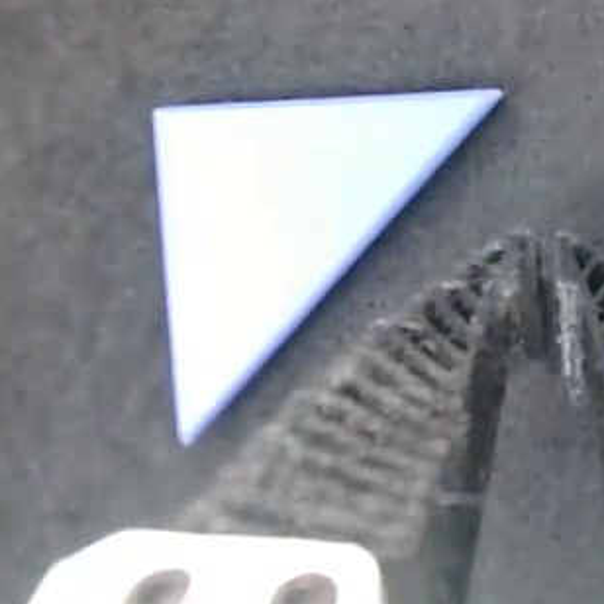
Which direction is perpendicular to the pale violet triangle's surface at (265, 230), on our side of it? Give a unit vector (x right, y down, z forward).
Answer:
[-0.26, 0.15, -0.95]
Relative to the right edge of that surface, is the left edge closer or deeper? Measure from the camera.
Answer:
Deeper.
